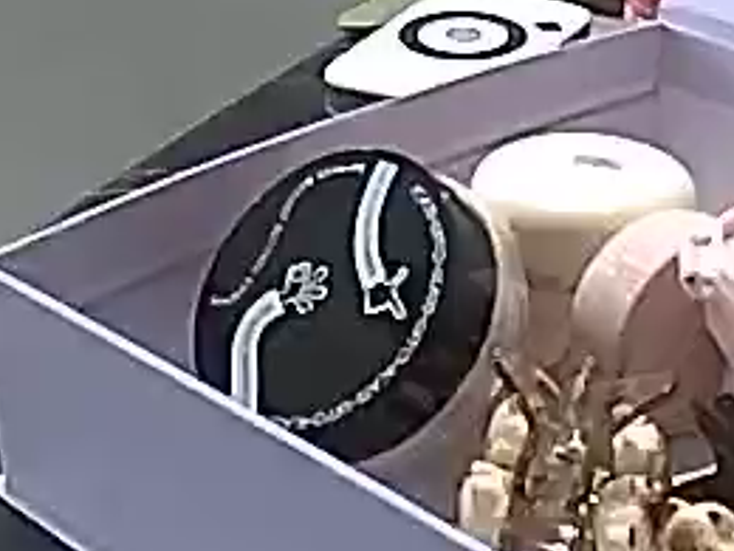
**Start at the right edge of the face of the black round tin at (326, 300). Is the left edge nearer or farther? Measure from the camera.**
farther

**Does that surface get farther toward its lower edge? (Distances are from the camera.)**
no

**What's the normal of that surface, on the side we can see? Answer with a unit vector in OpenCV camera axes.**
[-0.56, -0.37, -0.74]

